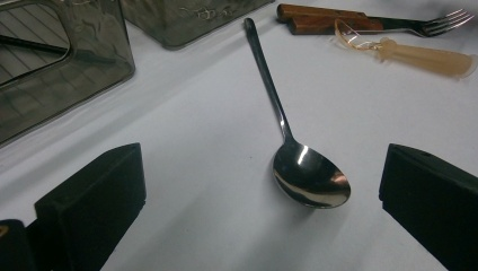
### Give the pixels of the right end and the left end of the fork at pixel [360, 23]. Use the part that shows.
[468, 28] and [276, 18]

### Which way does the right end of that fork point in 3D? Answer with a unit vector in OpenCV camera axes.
x=0.97, y=-0.07, z=0.25

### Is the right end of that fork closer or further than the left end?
Further

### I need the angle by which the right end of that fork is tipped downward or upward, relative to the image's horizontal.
3 degrees down

